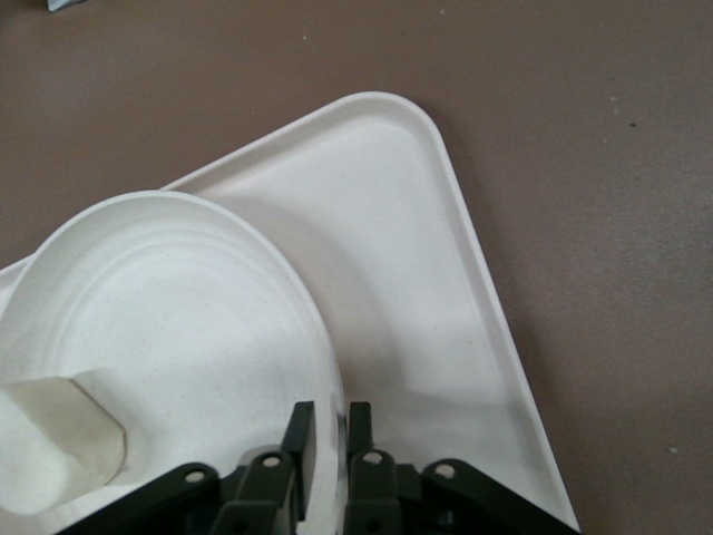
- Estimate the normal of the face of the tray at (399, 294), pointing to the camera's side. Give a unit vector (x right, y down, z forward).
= [-0.35, -0.09, -0.93]
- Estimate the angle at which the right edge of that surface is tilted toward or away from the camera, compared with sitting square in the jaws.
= Toward the camera by 20°
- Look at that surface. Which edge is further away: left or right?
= The left edge
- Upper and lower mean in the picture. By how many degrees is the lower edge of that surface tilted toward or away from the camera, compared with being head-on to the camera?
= Toward the camera by 2°
